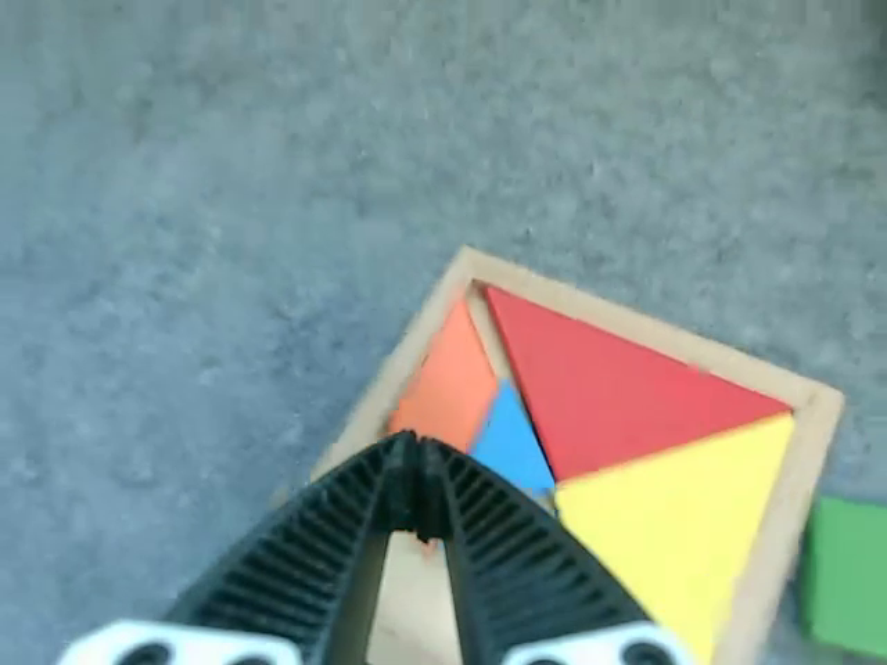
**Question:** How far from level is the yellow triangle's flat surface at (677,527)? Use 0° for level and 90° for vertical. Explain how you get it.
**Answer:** Normal (right, down, forward): (-0.11, -0.43, -0.90)
Up: (-0.12, -0.45, -0.88)
Result: 2°

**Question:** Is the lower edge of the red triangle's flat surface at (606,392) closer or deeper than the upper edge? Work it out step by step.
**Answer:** Normal (right, down, forward): (-0.11, -0.46, -0.88)
Result: closer

